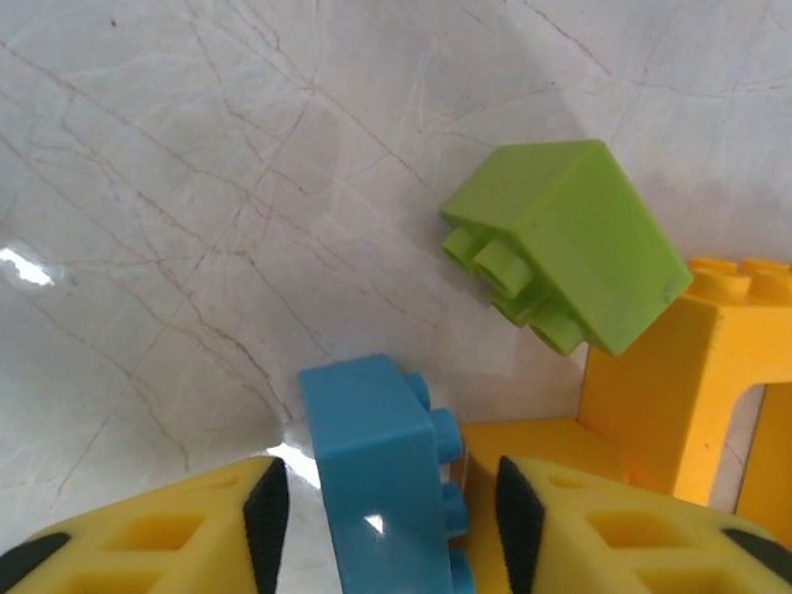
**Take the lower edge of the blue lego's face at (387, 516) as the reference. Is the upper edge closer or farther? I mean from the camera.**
Closer.

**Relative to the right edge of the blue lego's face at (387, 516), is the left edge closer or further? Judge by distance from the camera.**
Closer.

